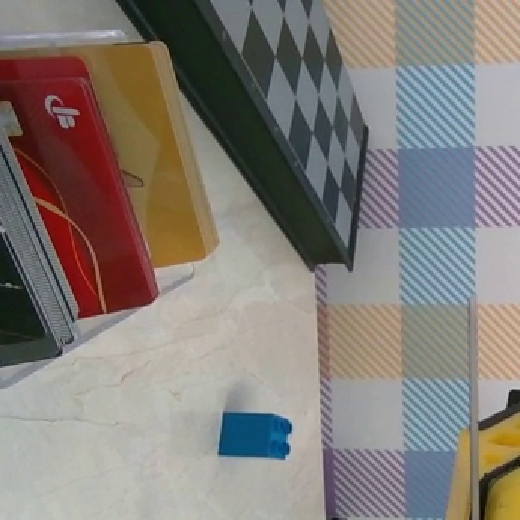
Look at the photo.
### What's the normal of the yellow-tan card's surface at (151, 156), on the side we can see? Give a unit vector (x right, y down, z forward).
[0.19, 0.29, -0.94]

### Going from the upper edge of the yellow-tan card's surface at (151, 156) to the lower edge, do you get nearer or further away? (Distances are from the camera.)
Further away.

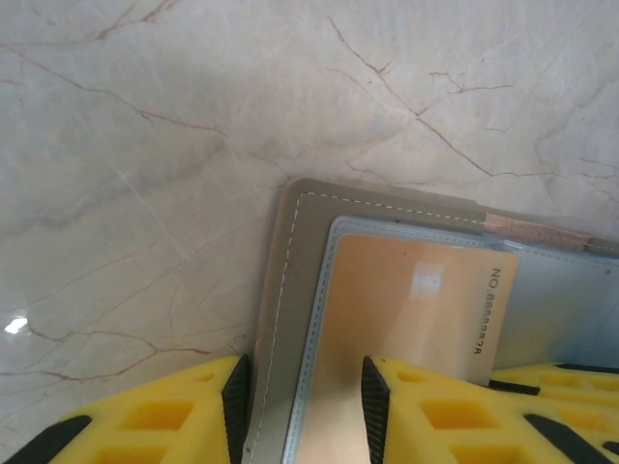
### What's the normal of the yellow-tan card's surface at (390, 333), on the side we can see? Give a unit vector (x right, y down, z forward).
[0.23, 0.19, -0.95]

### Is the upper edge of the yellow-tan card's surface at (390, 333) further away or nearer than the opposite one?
Nearer.

